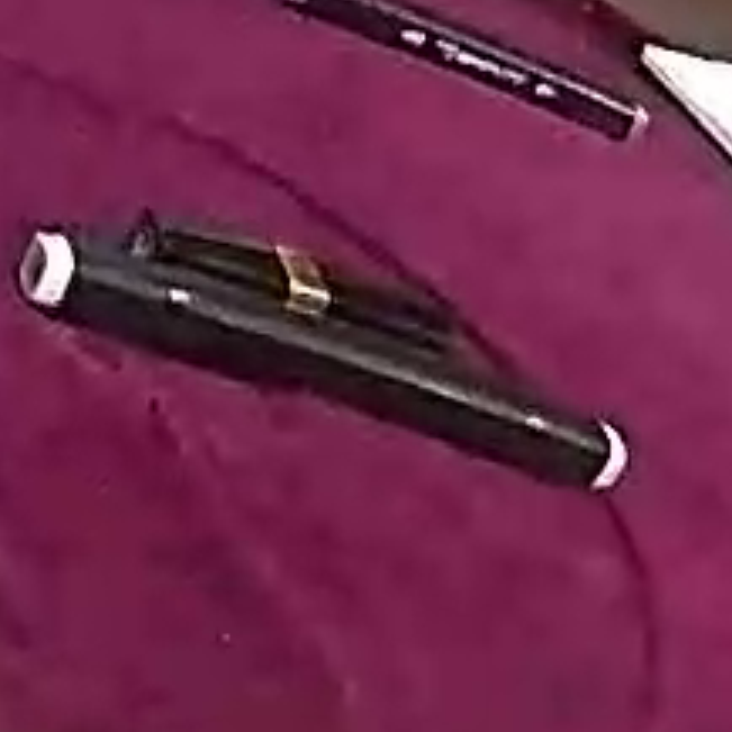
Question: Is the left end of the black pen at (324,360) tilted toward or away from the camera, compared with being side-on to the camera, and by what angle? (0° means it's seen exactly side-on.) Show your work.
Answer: Ends: left (18,268); right (624,466)
Axis, right to left (right, down, forward): [-0.82, -0.24, -0.52]
Result: 31° toward

